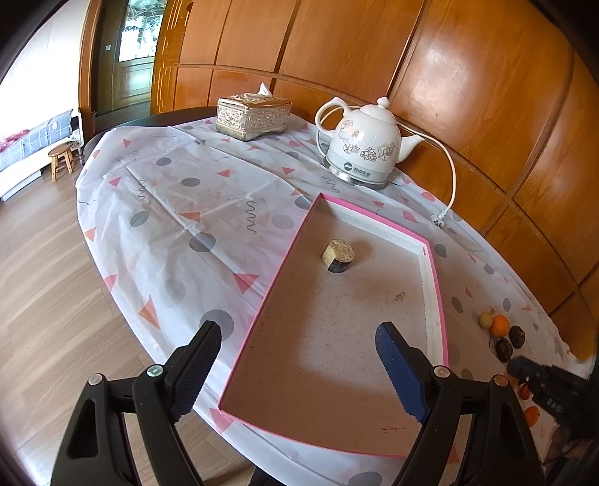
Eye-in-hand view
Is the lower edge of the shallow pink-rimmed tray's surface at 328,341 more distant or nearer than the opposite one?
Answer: nearer
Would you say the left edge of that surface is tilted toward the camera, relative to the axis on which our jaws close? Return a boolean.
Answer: true
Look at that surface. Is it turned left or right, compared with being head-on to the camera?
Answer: right
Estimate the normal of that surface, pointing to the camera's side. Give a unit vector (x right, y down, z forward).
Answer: x=0.26, y=-0.71, z=-0.66
